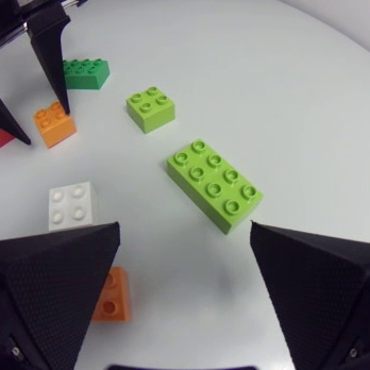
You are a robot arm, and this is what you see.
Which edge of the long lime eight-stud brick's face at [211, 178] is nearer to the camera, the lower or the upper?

the lower edge

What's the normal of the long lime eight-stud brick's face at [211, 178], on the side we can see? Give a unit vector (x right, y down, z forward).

(-0.01, -0.49, -0.87)

